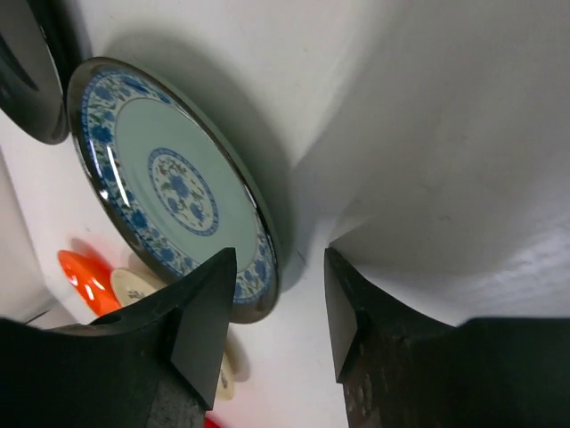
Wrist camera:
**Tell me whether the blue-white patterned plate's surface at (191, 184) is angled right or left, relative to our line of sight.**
Left

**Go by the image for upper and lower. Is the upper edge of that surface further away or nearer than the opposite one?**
Nearer

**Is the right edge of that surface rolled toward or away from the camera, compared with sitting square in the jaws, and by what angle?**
34 deg toward

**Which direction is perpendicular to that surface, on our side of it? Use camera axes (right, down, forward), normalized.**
[-0.58, 0.53, -0.62]

